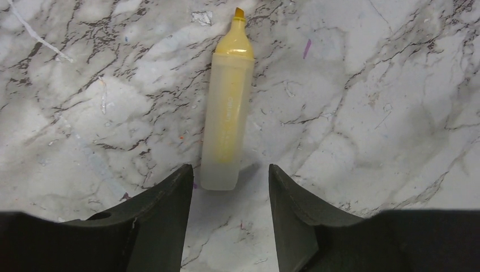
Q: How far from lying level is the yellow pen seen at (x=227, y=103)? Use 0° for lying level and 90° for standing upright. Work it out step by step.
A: Ends: upper (x=237, y=8); lower (x=218, y=190)
Axis, lower to upper (right, down, forward): [0.12, -0.97, -0.21]
Up: [0.21, 0.22, -0.95]
Result: 1 degree
